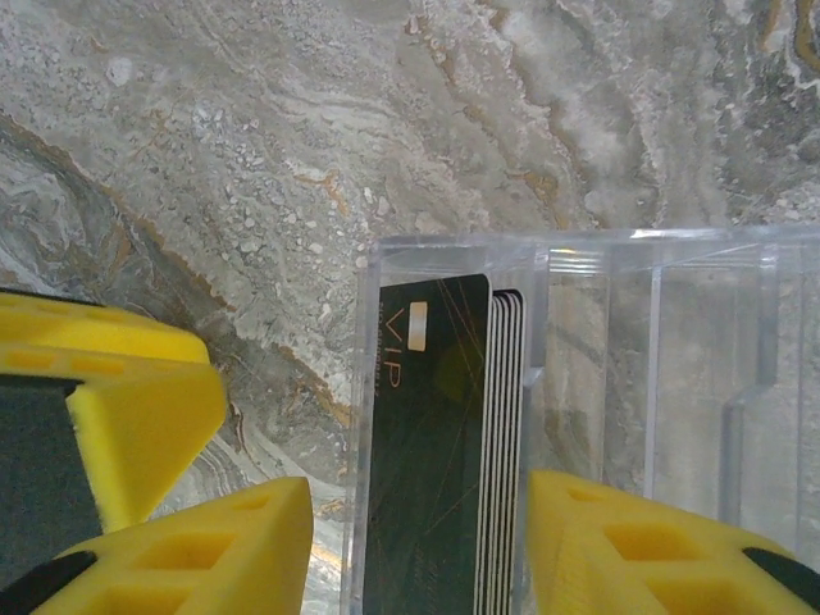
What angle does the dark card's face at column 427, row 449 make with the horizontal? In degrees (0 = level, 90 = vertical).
32 deg.
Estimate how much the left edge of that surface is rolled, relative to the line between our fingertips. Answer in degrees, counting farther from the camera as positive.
45
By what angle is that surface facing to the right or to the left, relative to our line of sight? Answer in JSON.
{"direction": "left", "degrees": 44}
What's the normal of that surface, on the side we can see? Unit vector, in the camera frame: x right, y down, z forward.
x=-0.72, y=-0.09, z=-0.69
